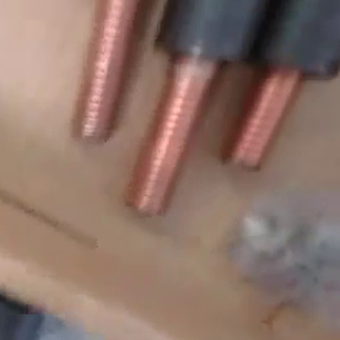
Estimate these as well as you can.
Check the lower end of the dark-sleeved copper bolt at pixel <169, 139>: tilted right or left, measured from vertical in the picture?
left
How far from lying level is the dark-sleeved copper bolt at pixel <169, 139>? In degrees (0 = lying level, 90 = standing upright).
7°
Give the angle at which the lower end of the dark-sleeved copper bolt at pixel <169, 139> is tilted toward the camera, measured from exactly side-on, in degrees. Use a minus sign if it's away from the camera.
-5
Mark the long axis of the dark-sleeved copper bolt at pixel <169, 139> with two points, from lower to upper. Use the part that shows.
<140, 213> and <200, 58>
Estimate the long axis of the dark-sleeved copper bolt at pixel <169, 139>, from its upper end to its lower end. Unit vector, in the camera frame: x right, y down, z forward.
x=-0.32, y=0.94, z=0.13
